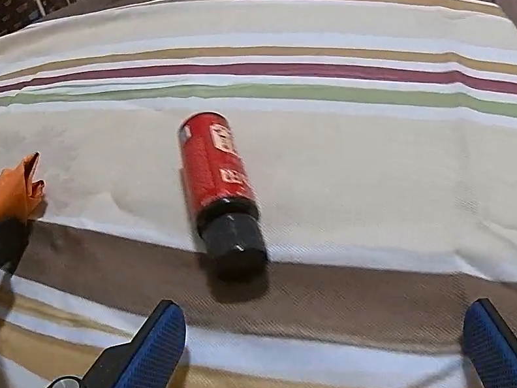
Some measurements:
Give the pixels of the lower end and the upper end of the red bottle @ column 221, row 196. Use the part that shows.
column 245, row 279 and column 200, row 113
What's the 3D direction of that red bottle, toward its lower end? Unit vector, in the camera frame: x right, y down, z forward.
(0.27, 0.77, -0.58)
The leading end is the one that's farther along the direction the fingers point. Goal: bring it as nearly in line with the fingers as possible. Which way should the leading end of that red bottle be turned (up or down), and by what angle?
turn it down by 42°
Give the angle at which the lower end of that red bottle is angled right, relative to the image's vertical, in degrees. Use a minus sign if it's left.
15
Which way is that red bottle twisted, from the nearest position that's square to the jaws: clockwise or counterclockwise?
counterclockwise
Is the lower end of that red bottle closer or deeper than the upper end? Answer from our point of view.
closer
